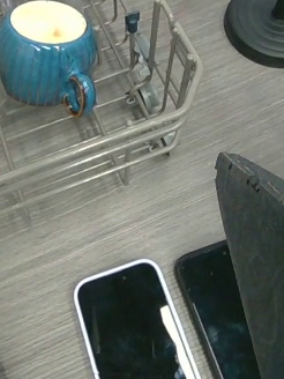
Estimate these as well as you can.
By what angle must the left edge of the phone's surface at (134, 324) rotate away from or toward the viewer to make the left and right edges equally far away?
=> Turn it away from the viewer by 1°.
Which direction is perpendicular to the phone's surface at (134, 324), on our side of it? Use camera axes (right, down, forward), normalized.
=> [0.04, -0.32, -0.94]
